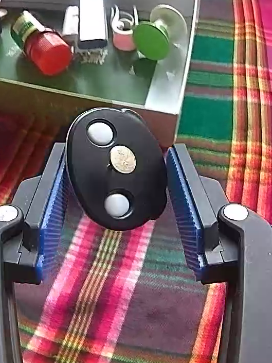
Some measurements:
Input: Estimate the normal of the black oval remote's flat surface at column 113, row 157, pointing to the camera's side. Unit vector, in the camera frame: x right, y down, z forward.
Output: (0.29, -0.26, -0.92)
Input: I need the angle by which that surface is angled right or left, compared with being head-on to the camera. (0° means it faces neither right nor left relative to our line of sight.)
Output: 14 degrees right
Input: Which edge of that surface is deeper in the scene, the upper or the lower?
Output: the upper edge
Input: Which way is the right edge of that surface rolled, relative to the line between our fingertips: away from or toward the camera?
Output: away from the camera
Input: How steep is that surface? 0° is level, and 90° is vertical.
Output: 20 degrees
